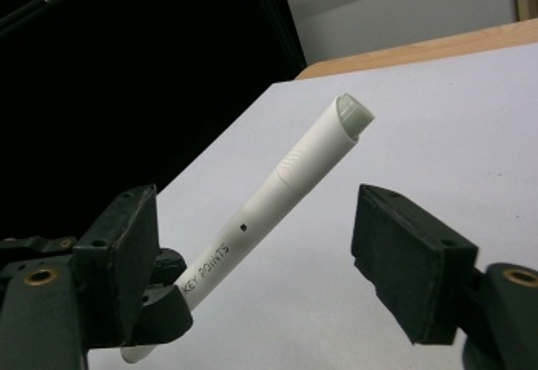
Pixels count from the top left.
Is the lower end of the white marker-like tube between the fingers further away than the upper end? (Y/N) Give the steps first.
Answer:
Ends: lower (181, 300); upper (360, 103)
Axis, upper to lower (right, down, forward): [-0.60, 0.69, 0.41]
Result: Y
